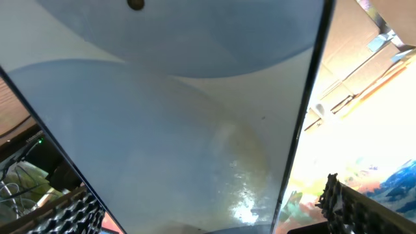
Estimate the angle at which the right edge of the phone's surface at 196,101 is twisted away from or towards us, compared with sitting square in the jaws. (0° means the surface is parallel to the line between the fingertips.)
2° away from us.
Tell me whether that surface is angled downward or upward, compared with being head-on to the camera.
Downward.
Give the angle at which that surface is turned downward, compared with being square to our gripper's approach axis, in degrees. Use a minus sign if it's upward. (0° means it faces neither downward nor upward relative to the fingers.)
10
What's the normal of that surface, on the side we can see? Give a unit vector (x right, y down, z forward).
x=0.02, y=0.59, z=-0.81
